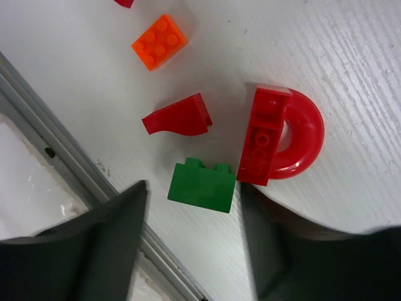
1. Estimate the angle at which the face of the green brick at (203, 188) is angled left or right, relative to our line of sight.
5 degrees left.
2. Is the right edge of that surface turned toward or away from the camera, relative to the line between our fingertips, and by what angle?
5 degrees toward.
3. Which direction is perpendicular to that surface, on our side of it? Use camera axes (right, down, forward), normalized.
x=-0.10, y=-0.16, z=-0.98
